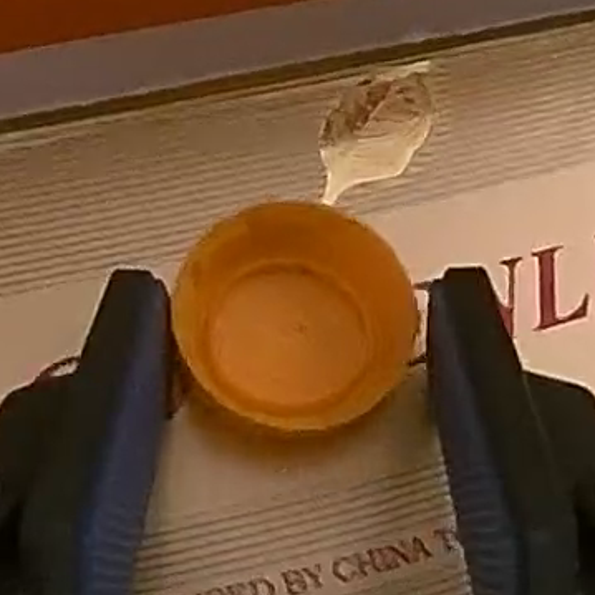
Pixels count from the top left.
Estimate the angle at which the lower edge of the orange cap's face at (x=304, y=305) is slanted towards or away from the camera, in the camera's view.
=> Away by 11°.
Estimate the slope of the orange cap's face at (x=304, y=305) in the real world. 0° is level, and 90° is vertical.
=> 29°.
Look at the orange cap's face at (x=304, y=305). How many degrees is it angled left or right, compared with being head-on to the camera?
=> Left by 1°.
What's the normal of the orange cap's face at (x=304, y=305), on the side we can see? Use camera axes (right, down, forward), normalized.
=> [-0.02, 0.18, -0.98]
